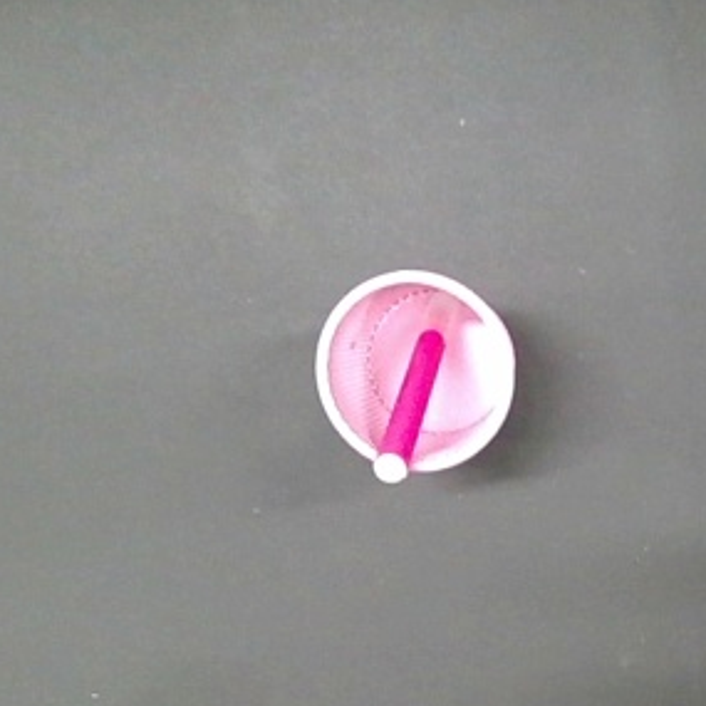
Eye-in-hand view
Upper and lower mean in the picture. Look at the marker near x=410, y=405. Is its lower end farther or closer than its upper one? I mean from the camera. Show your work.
Ends: lower x=387, y=479; upper x=435, y=330
Axis, upper to lower (right, down, forward): x=-0.26, y=0.64, z=-0.72
Result: Closer
